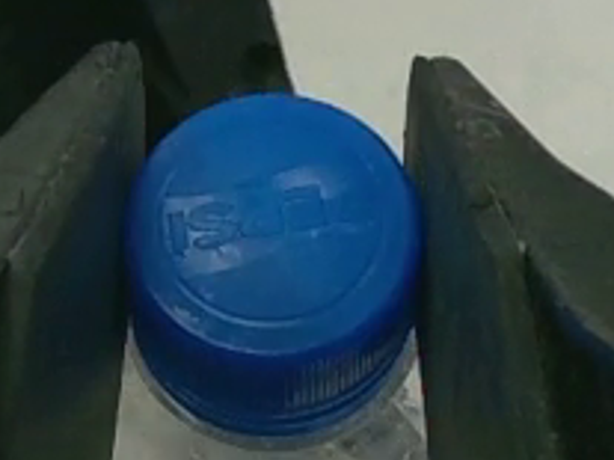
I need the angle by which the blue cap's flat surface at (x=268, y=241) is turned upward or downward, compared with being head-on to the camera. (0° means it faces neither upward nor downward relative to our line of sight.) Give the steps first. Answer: Normal (right, down, forward): x=-0.10, y=-0.40, z=-0.91
Result: 23 deg upward
